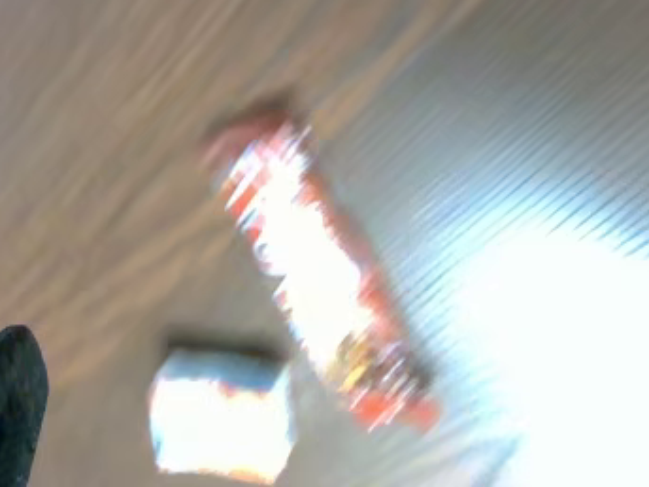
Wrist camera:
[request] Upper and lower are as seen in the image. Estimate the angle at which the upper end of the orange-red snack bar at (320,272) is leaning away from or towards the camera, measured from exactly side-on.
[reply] Towards by 18°
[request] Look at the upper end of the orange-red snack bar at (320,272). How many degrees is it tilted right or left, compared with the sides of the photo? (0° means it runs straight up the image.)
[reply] Left by 27°
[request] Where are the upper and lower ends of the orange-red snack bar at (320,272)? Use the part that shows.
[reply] (242,117) and (405,440)
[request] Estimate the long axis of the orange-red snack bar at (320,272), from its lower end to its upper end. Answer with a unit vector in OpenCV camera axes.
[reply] [-0.44, -0.86, -0.25]
